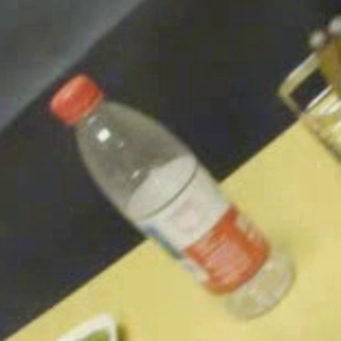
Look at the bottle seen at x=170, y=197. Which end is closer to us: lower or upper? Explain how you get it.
Ends: upper x=62, y=88; lower x=277, y=305
Axis, lower to upper (right, down, forward): [-0.64, -0.74, -0.21]
Result: the upper end
